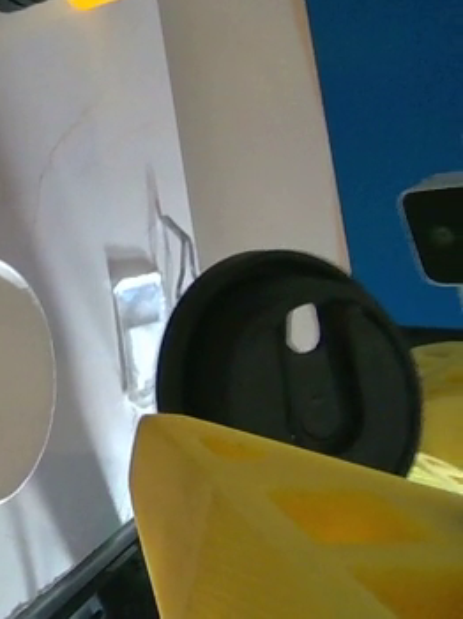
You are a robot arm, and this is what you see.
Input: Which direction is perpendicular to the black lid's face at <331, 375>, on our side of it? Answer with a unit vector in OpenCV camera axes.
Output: (0.62, 0.00, -0.78)
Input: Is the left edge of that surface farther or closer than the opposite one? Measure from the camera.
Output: Closer
